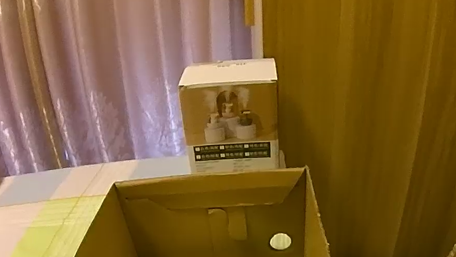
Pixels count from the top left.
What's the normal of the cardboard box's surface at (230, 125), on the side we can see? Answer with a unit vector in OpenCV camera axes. (-0.06, 0.39, -0.92)
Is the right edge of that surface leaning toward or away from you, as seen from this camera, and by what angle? Toward by 4°.
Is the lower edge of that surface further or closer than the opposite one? Further.
